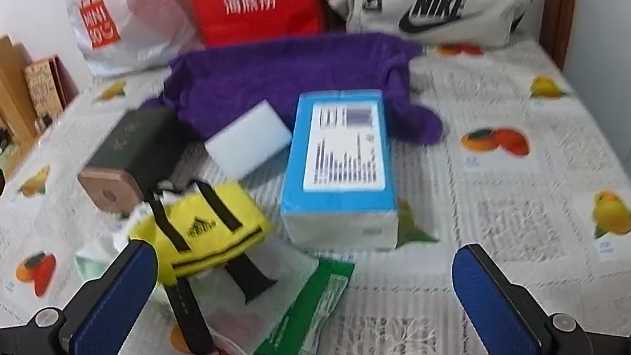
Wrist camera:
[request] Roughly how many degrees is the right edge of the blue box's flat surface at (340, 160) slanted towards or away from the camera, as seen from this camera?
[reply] towards the camera by 5 deg
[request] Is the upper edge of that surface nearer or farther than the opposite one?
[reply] farther
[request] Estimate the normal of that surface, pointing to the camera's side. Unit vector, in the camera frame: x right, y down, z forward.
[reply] x=-0.11, y=-0.67, z=-0.73
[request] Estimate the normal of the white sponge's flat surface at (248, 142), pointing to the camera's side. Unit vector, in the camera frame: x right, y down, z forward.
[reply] x=0.21, y=-0.05, z=-0.98
